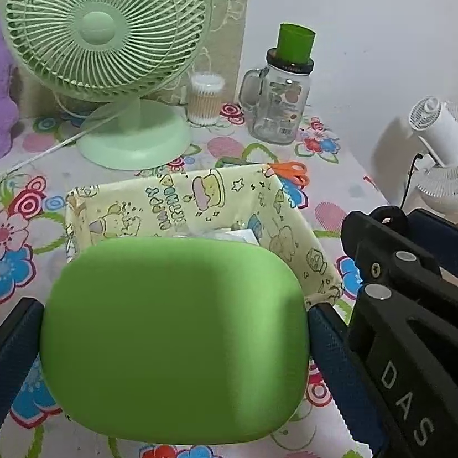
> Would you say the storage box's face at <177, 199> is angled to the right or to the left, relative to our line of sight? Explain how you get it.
Normal (right, down, forward): [0.37, 0.65, -0.66]
Result: To the right
